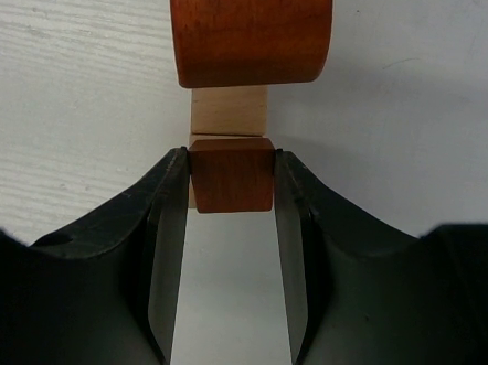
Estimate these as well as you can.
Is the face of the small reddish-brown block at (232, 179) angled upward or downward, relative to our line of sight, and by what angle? Downward by 35 deg.
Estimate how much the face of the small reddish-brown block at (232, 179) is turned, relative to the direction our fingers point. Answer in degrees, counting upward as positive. 24
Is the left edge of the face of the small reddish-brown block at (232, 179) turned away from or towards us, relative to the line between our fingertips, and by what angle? 0 deg.
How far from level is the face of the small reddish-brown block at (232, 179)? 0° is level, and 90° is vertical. 21 deg.
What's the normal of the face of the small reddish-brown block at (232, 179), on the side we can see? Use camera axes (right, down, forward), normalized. x=0.01, y=0.58, z=-0.81
